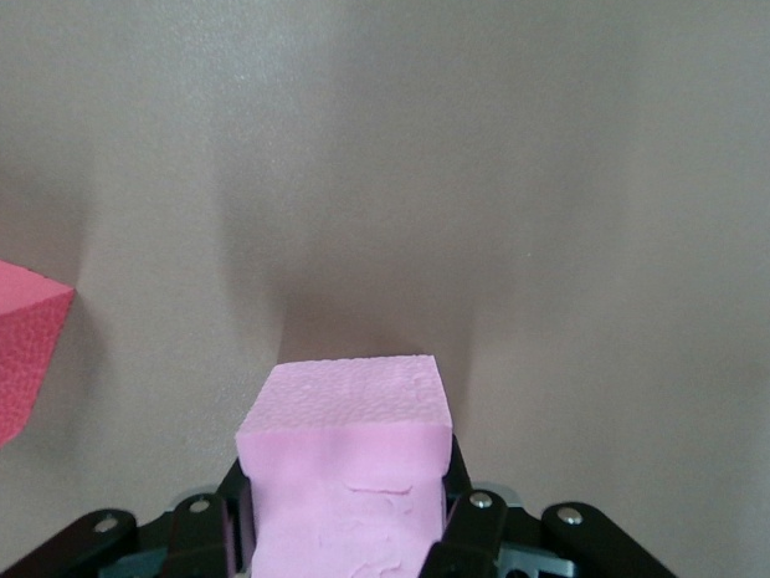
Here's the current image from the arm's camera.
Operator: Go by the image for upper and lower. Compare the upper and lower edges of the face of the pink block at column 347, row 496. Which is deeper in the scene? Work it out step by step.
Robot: Normal (right, down, forward): (0.00, 0.13, -0.99)
Result: lower
